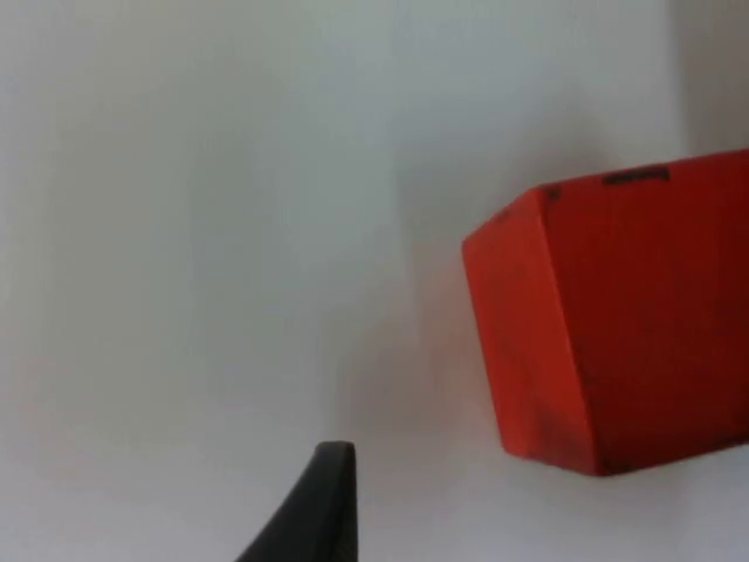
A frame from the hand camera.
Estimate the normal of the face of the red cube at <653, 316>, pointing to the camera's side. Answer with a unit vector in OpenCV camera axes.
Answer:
(0.11, -0.15, -0.98)
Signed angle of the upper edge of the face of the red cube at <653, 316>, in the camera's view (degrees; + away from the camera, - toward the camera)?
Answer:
7
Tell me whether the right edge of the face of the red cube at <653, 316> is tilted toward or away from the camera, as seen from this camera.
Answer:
Away.
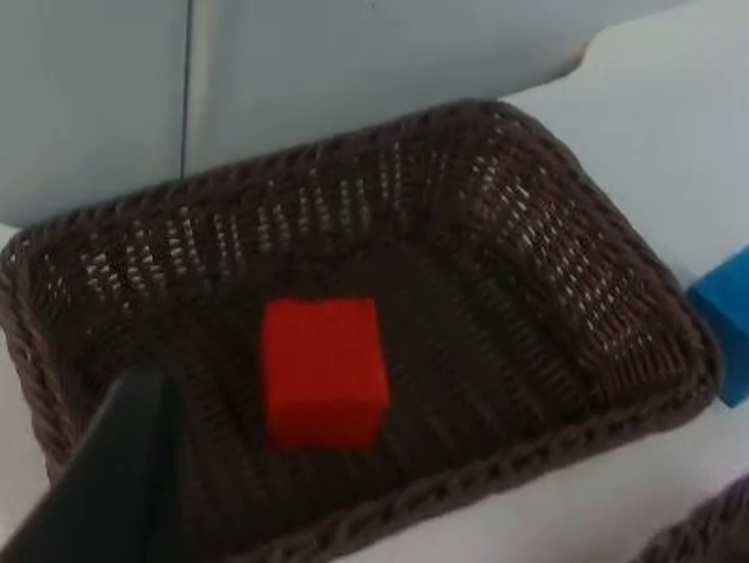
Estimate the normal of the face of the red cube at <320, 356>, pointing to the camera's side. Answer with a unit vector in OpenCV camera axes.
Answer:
(0.15, -0.54, -0.83)
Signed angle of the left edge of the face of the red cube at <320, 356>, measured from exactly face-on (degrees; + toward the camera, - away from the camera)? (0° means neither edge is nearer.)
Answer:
7
